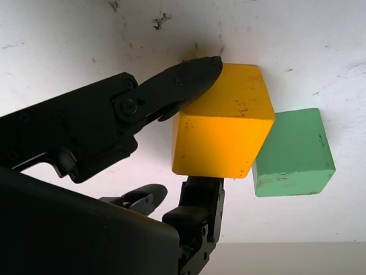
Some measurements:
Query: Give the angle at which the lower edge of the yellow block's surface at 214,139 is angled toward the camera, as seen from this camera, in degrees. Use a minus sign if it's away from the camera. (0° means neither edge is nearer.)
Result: -45
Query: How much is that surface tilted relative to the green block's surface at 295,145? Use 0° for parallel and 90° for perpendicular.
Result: 76°
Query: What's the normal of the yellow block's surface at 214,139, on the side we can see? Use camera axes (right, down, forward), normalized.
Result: x=0.00, y=0.70, z=-0.72
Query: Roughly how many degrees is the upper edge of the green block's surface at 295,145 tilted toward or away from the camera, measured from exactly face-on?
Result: 29° away
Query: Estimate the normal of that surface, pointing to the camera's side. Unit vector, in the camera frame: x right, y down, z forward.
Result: x=-0.20, y=-0.51, z=-0.84
